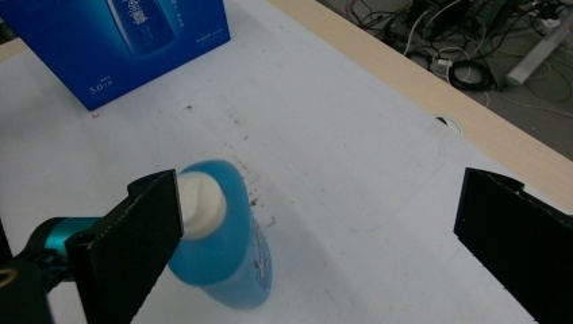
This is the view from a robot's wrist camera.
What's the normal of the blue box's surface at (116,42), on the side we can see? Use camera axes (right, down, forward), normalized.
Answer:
(0.61, 0.67, -0.43)
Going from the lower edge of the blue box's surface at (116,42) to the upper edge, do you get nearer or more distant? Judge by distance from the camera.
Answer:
nearer
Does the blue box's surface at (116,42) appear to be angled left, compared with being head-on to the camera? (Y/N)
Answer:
N
